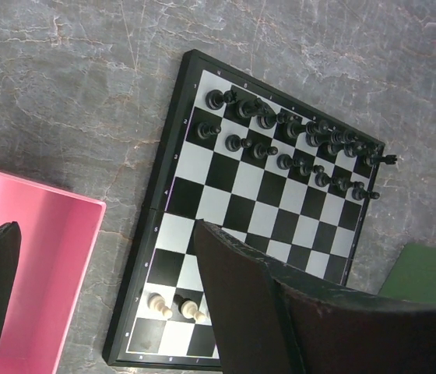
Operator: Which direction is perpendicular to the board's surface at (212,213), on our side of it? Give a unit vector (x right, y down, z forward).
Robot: x=0.62, y=0.10, z=-0.78
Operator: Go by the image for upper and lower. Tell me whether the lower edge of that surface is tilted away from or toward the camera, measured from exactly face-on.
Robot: away from the camera
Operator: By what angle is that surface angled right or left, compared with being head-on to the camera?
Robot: right by 38 degrees
